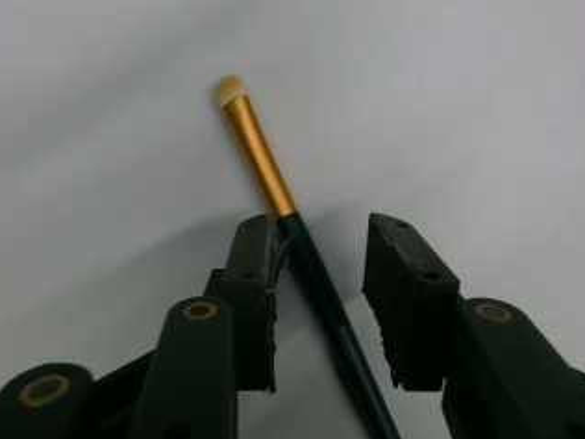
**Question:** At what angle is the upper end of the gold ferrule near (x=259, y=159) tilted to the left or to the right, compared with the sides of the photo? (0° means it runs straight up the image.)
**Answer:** To the left by 24°.

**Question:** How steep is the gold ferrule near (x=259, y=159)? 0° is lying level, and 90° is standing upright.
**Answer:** 2°.

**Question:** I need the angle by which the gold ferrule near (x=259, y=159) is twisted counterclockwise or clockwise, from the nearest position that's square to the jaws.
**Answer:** Counterclockwise by 25°.

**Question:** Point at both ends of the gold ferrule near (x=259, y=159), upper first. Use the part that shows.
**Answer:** (x=233, y=99) and (x=285, y=216)

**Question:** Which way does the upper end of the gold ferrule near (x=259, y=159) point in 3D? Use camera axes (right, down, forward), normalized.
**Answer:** [-0.40, -0.91, 0.00]

